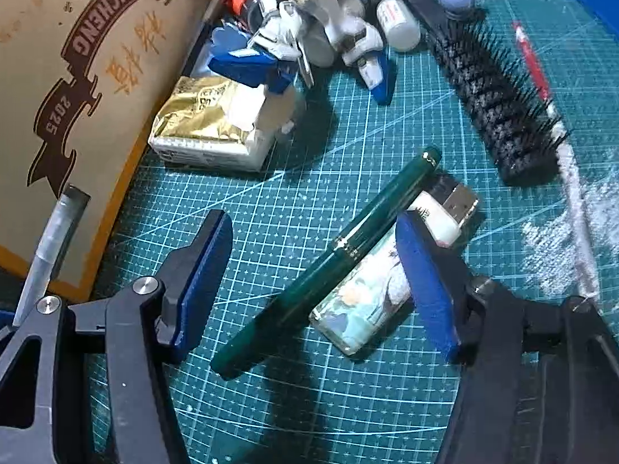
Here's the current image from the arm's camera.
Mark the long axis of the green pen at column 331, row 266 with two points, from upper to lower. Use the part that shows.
column 434, row 145 and column 218, row 375
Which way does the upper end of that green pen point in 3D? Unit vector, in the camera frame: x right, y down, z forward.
[0.68, -0.74, 0.01]
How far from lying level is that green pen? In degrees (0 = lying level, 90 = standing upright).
5°.
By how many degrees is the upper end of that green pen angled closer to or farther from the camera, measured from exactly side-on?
Closer to the camera by 2°.
